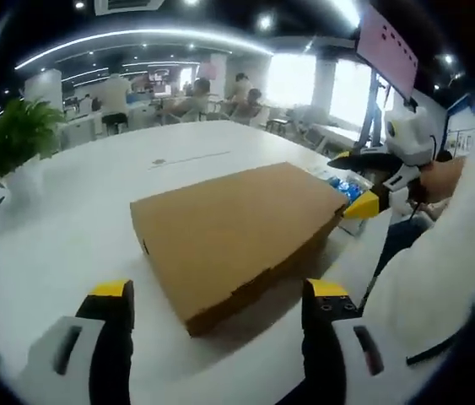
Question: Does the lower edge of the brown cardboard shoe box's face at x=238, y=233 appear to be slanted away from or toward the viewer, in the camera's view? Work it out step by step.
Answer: Normal (right, down, forward): [0.12, -0.80, -0.59]
Result: Toward.

